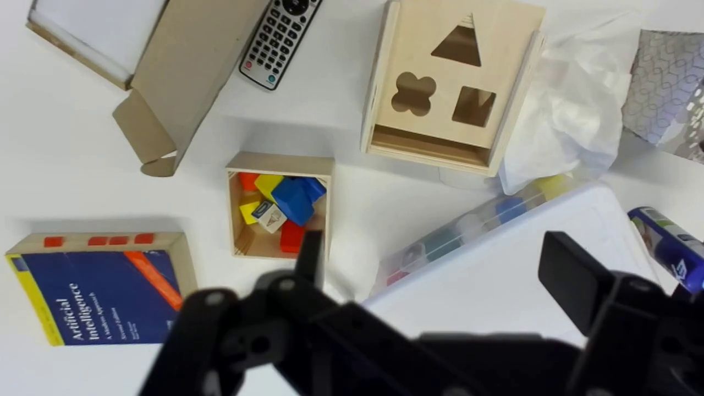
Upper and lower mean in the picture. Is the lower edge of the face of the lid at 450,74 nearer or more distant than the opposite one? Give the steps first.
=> Normal (right, down, forward): x=0.01, y=0.41, z=-0.91
Result: more distant
